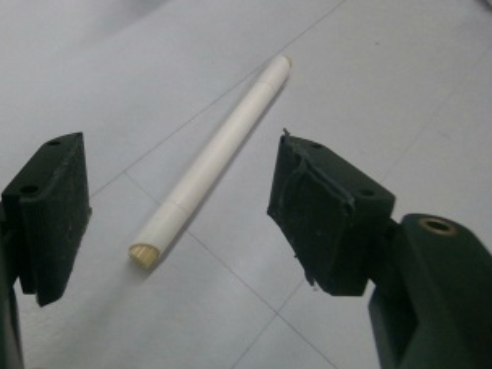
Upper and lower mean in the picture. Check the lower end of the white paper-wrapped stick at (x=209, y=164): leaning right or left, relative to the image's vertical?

left

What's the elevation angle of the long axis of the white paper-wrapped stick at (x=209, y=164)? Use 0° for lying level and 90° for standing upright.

1 degree

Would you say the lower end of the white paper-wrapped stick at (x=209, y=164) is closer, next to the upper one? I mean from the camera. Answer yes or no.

yes

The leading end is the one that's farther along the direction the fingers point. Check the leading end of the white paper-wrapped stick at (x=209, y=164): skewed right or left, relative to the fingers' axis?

right

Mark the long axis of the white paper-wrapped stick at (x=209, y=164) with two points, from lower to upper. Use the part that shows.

(x=138, y=261) and (x=286, y=57)

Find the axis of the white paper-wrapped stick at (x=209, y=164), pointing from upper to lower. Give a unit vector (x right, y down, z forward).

x=-0.43, y=0.70, z=-0.57

